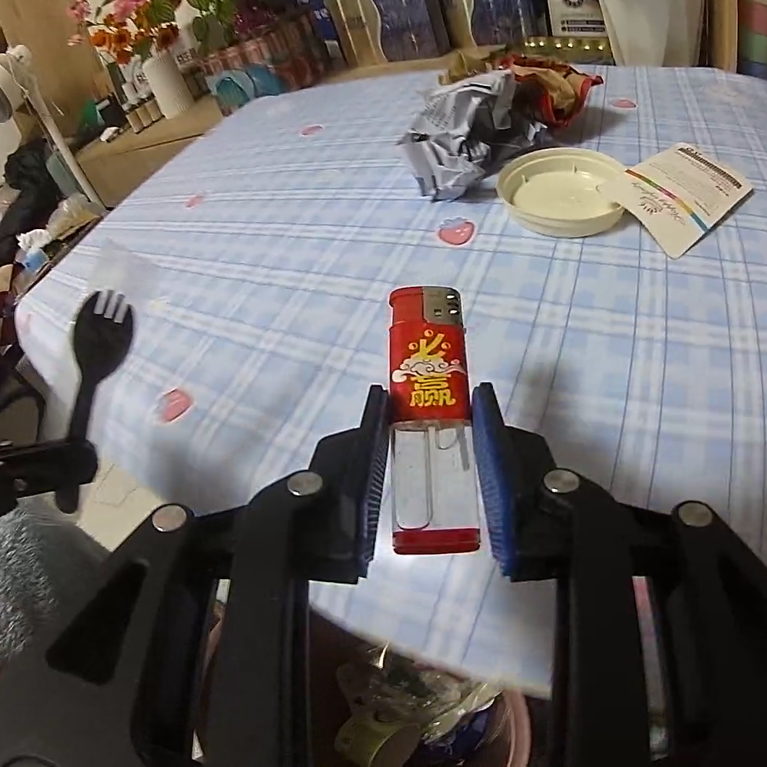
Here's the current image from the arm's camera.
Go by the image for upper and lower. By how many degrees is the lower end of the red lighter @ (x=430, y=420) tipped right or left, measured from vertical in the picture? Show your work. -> Ends: lower (x=437, y=553); upper (x=423, y=286)
Result: 3° right
